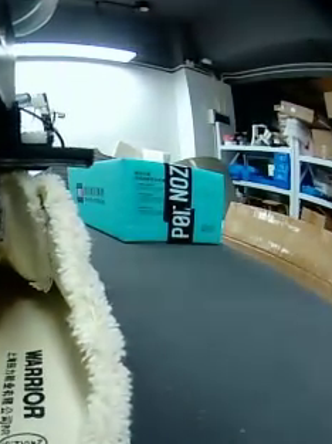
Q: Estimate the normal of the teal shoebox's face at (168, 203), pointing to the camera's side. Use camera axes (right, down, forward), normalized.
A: x=0.53, y=0.16, z=-0.83
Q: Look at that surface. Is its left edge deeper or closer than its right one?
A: Closer.
